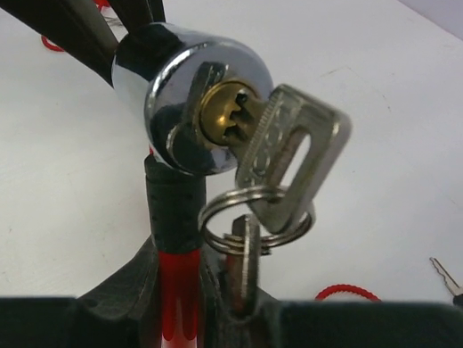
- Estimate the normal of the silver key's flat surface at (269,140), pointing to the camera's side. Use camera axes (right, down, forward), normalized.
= x=-0.67, y=0.00, z=-0.74
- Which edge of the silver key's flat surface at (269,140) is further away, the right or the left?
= left
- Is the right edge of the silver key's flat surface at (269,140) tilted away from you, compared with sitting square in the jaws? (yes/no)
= no
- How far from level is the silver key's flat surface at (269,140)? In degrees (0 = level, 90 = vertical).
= 60°
